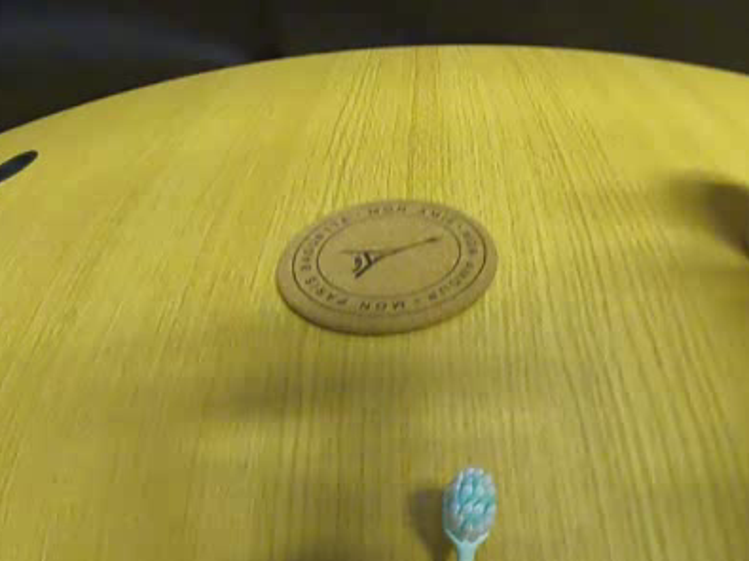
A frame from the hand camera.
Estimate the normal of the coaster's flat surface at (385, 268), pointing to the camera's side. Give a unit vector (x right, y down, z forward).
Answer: (-0.09, -0.74, -0.67)
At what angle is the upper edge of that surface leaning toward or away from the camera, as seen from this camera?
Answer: away by 49°
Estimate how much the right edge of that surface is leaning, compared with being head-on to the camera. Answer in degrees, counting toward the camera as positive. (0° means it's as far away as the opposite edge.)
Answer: 7
